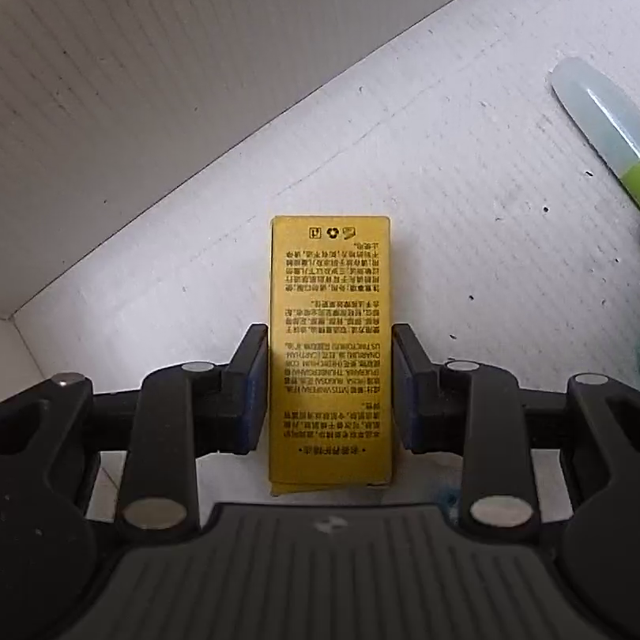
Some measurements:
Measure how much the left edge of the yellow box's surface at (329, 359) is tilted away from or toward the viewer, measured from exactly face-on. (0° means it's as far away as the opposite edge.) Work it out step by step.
Normal (right, down, forward): x=-0.04, y=-0.10, z=-0.99
Result: Away by 1°.
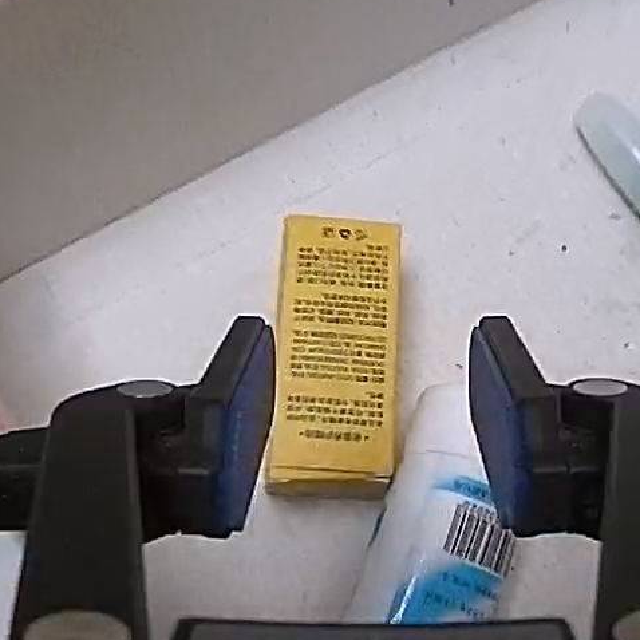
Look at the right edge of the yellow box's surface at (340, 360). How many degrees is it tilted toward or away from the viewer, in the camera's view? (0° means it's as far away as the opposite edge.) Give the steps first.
Normal (right, down, forward): x=0.05, y=-0.38, z=-0.93
Result: Away by 4°.
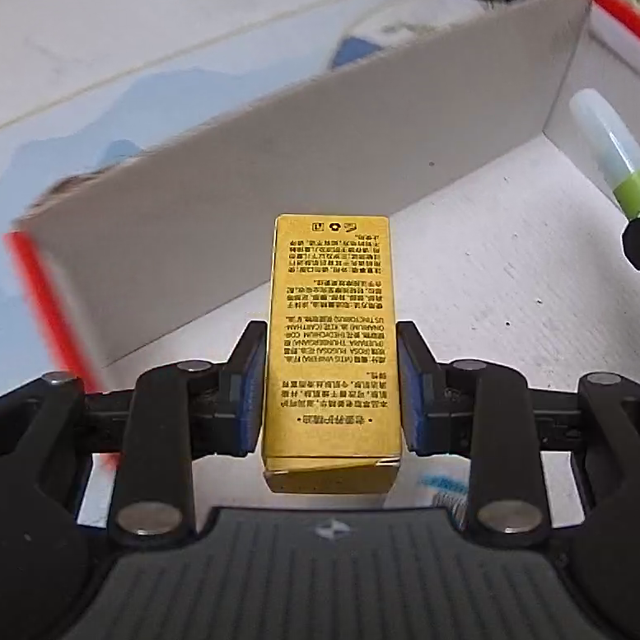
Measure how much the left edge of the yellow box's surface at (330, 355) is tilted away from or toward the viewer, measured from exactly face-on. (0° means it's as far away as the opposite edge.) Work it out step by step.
Normal (right, down, forward): x=-0.01, y=-0.42, z=-0.91
Result: 0°.
